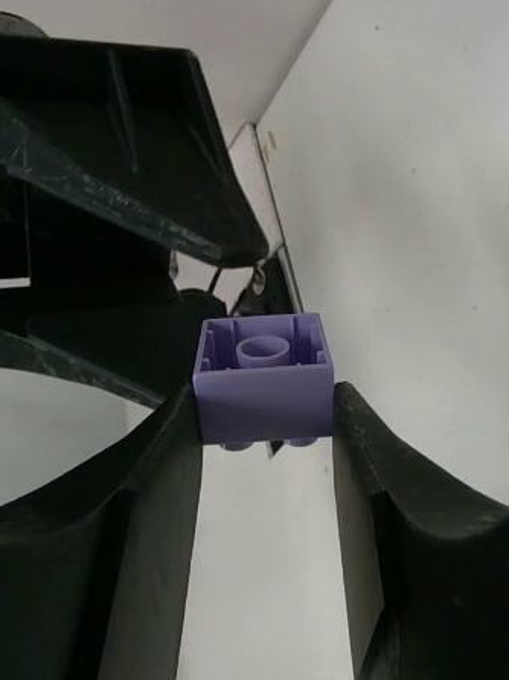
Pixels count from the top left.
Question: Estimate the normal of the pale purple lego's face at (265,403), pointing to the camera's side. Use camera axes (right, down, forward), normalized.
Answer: x=-0.01, y=0.37, z=-0.93

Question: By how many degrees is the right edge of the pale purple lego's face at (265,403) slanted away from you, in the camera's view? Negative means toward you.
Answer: 0

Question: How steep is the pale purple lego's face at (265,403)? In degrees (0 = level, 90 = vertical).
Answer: 64°

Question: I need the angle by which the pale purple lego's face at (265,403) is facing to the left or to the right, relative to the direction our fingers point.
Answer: 3° right

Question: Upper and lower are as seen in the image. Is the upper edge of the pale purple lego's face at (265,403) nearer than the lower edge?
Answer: yes

